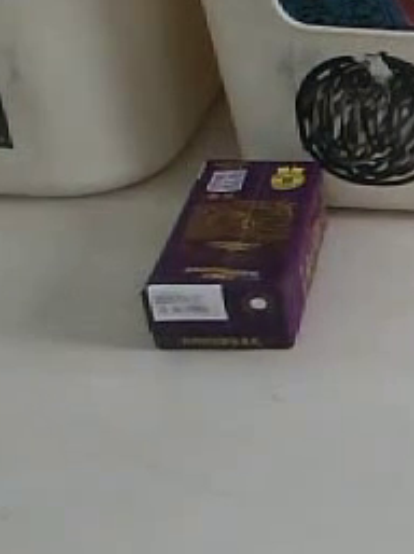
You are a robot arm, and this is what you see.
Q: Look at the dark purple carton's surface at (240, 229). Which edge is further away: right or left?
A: Left.
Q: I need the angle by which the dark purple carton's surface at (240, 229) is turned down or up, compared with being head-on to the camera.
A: 56° up.
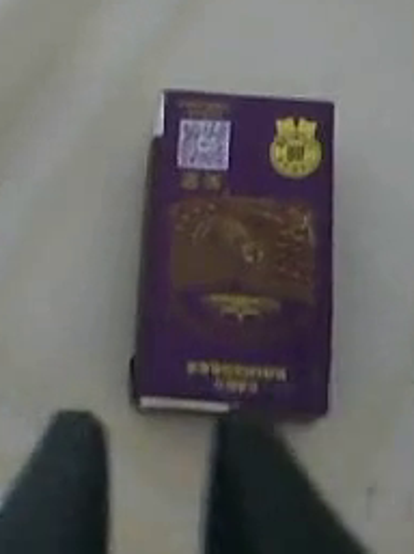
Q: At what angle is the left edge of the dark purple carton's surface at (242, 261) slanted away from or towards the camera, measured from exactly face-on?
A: 3° towards.
